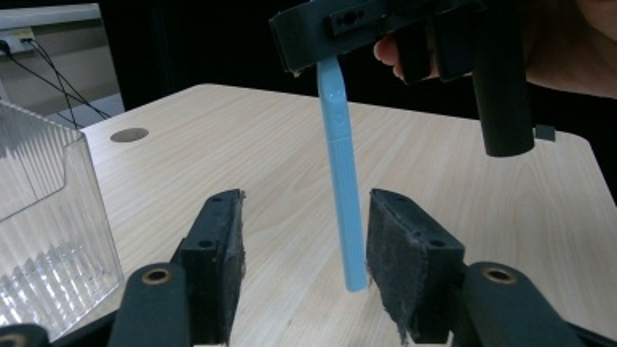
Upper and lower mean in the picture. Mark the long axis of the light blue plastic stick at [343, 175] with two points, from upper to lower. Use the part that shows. [330, 58] and [357, 290]
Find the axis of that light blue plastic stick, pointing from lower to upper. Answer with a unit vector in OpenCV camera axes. x=-0.14, y=-0.97, z=-0.18
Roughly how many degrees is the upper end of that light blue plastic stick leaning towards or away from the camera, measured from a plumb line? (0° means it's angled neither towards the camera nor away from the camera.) away by 17°
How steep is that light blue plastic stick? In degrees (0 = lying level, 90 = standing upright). 70°
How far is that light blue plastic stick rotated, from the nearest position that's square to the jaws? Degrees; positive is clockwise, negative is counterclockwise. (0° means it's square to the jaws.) -9
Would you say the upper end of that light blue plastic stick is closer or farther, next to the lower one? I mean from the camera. closer
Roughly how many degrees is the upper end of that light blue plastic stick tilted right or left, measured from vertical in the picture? left by 7°
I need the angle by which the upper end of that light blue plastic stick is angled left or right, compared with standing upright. left by 11°
